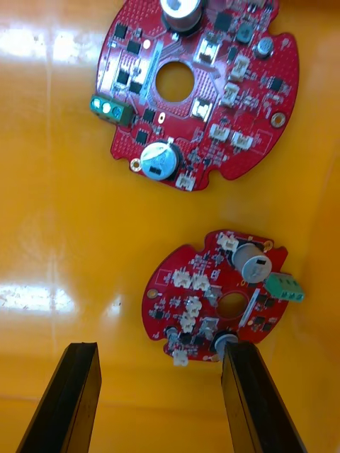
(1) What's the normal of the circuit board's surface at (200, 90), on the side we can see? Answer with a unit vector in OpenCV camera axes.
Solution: [-0.13, 0.29, -0.95]
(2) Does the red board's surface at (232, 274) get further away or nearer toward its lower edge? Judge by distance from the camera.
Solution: Further away.
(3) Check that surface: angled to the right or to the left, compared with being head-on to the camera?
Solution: Right.
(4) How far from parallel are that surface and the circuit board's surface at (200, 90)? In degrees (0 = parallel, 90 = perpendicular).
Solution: 18°.
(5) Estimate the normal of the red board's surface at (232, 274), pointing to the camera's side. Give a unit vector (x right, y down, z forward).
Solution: [0.16, 0.39, -0.90]
